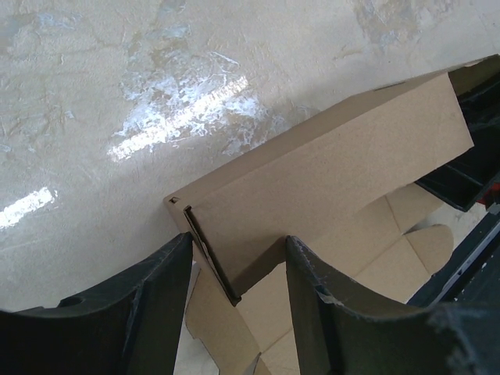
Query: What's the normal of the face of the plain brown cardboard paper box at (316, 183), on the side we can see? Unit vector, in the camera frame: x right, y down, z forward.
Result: [0.36, 0.03, -0.93]
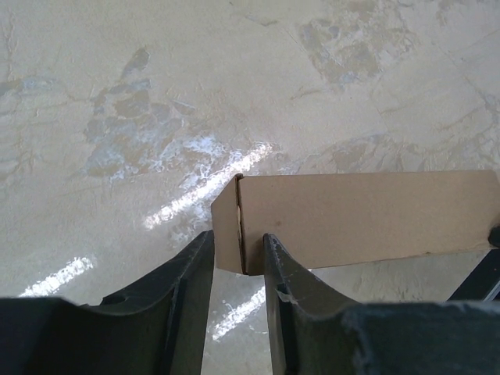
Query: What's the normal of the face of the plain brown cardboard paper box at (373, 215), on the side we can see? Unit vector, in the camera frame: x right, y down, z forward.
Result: [0.22, -0.25, -0.94]
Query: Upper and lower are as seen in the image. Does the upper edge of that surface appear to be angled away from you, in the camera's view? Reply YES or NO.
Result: YES
